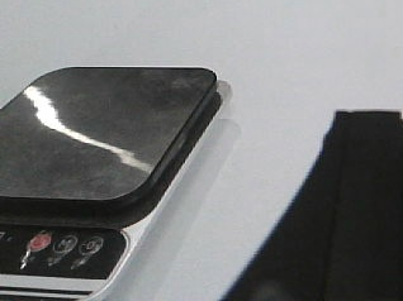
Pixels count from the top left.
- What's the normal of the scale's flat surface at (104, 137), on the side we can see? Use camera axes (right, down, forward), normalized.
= (-0.19, -0.80, -0.57)
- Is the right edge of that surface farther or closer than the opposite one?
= closer
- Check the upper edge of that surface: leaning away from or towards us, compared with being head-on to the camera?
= away from us
